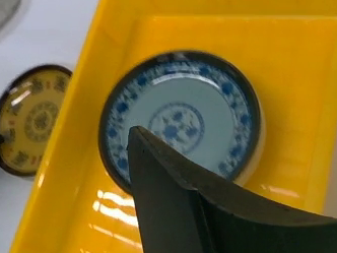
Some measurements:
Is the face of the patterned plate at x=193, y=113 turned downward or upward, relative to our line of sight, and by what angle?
18° upward
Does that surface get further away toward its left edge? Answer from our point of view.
Yes
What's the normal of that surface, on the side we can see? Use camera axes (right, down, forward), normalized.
(-0.36, -0.27, -0.89)
